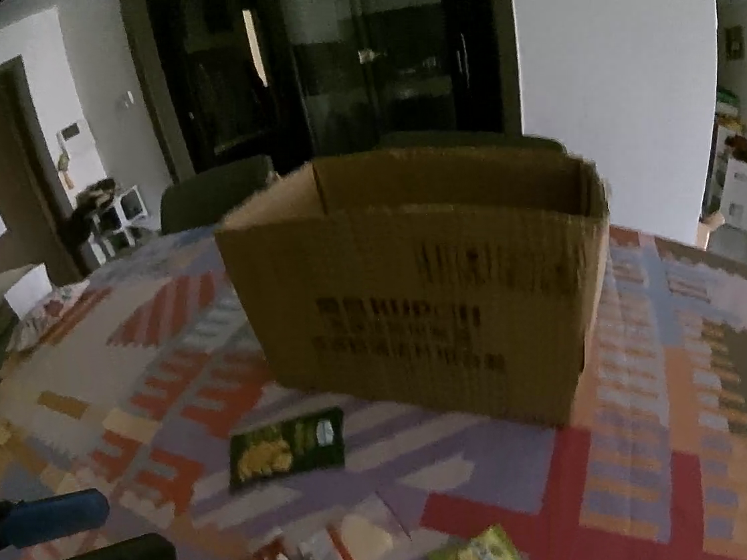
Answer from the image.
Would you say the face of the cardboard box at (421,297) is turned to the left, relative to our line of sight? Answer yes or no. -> Yes.
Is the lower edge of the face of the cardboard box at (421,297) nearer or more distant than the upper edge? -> More distant.
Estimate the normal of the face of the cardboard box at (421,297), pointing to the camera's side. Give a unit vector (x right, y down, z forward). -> x=-0.36, y=0.53, z=-0.77
